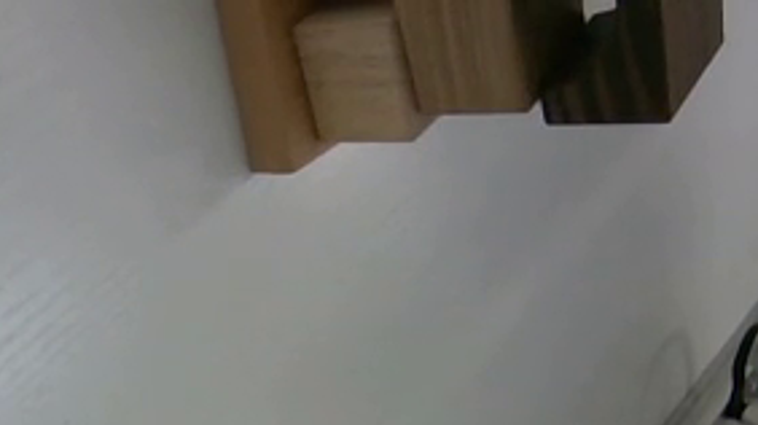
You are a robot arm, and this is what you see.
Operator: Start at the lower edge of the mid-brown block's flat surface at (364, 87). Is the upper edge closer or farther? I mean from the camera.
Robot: Closer.
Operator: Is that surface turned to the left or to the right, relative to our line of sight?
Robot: To the left.
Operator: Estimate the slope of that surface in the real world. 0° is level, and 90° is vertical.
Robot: 88°.
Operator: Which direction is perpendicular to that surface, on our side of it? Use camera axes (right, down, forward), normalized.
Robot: x=-0.50, y=0.44, z=-0.75
